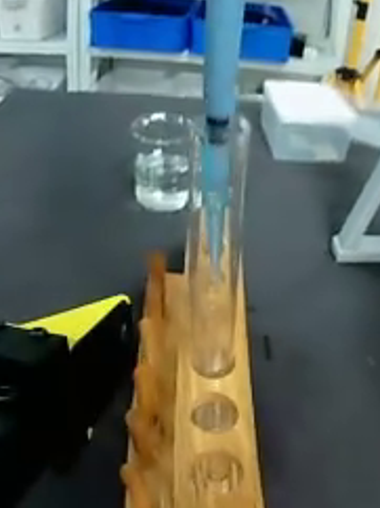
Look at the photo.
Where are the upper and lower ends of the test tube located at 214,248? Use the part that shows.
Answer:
225,116 and 208,378
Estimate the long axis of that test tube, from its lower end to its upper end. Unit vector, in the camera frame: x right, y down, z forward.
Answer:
(0.03, -0.78, -0.63)
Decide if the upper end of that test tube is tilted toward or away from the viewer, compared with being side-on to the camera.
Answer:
Toward.
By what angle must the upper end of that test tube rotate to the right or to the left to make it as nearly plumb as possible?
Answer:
0 degrees.
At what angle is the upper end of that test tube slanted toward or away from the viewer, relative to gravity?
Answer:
Away by 2 degrees.
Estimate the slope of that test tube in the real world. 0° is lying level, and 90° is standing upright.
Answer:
88 degrees.
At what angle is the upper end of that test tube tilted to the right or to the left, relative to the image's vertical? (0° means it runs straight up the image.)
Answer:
Right by 4 degrees.
